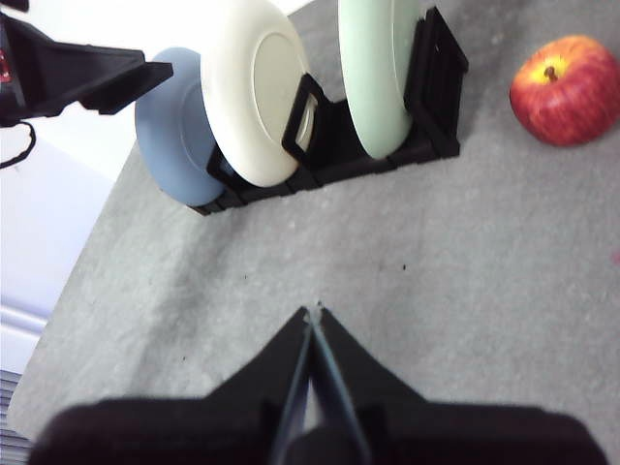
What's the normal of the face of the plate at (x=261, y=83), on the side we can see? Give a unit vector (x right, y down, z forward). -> [0.86, 0.05, -0.51]
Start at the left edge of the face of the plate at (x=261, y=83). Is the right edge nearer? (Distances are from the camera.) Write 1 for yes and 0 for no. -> 0
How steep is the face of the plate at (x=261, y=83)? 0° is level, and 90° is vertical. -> 76°.
